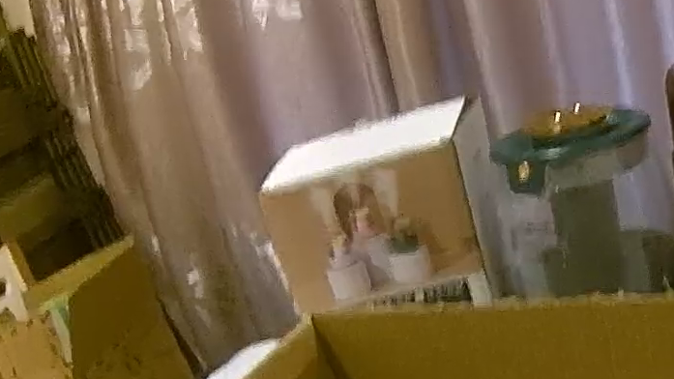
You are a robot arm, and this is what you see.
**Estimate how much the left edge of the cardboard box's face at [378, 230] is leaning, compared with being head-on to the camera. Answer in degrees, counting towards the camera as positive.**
-15

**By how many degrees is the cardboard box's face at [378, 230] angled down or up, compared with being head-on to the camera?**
down by 21°

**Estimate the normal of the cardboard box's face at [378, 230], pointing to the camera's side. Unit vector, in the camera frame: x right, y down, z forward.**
(-0.29, 0.29, -0.91)

